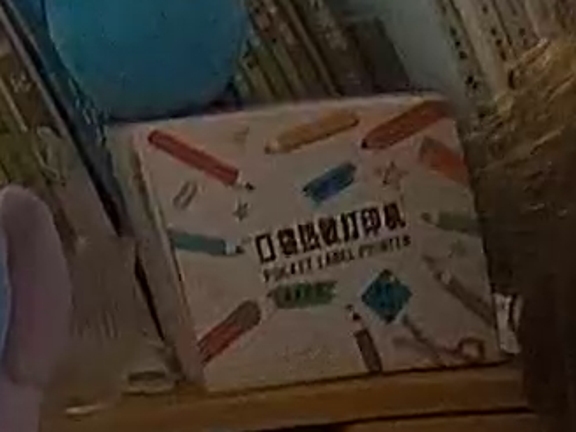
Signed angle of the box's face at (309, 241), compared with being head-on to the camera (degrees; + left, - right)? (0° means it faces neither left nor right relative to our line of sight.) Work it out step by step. Normal (right, down, forward): (0.31, 0.02, -0.95)
Result: -19
